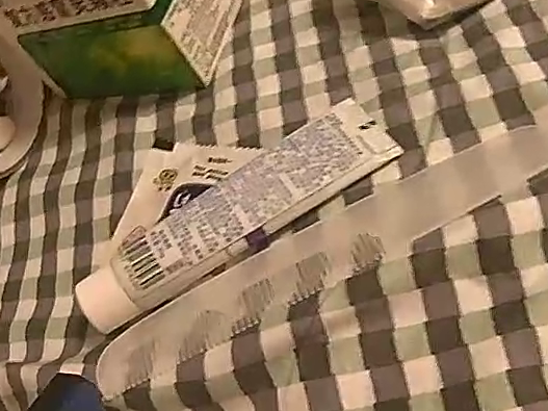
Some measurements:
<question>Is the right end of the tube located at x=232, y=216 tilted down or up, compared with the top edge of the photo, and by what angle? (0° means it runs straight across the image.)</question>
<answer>up by 34 deg</answer>
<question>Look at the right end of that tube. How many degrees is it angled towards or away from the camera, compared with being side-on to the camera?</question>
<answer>away by 4 deg</answer>
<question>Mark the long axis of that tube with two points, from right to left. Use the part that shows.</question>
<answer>x=382, y=118 and x=85, y=316</answer>
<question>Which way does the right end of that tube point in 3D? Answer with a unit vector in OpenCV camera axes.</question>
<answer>[0.83, -0.55, 0.13]</answer>
